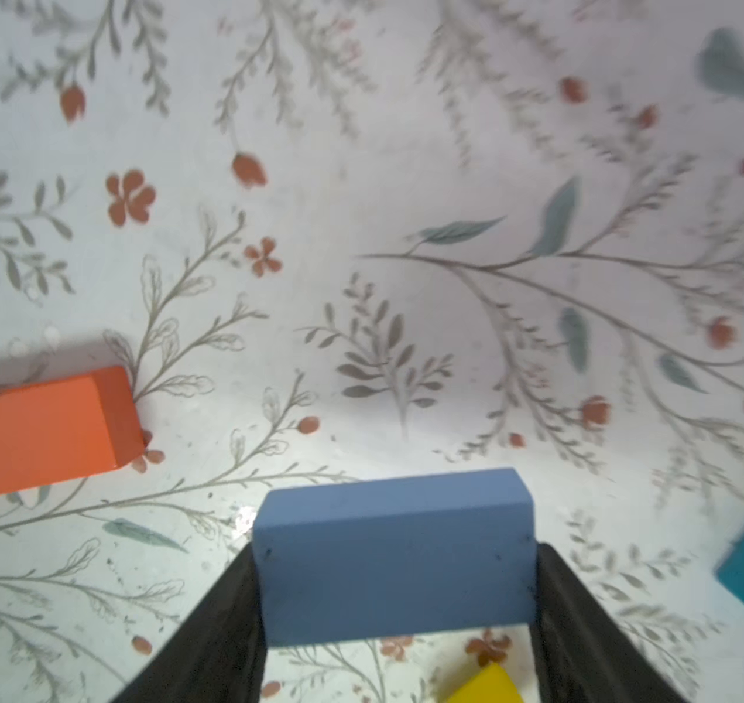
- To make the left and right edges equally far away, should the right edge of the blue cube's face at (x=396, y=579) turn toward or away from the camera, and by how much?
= 0°
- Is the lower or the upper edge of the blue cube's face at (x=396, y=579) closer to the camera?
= upper
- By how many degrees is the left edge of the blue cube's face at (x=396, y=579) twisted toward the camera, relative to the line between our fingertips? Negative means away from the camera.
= 0
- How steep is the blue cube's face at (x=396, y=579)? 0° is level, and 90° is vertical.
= 3°
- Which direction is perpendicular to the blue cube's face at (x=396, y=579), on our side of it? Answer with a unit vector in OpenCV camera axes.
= x=-0.06, y=0.18, z=-0.98
